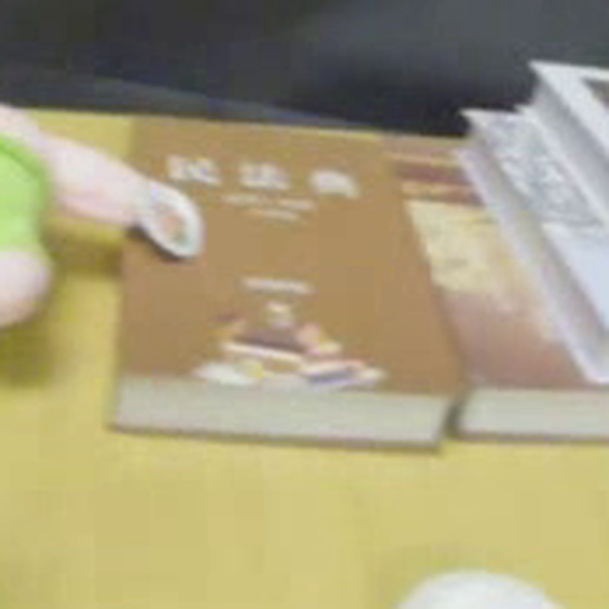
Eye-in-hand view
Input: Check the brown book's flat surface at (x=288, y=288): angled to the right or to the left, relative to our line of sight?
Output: right
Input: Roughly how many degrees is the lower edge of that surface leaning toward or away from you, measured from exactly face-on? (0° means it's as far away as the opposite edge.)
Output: toward by 54°
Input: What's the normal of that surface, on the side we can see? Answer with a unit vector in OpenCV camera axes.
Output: x=0.18, y=-0.78, z=-0.59
